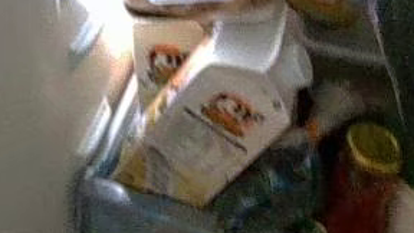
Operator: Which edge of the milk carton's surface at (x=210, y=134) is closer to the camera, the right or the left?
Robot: The right edge.
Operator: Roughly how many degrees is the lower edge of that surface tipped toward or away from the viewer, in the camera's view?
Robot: 45° away from the viewer.
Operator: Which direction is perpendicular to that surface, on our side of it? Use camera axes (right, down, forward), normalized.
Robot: (-0.28, 0.66, -0.70)
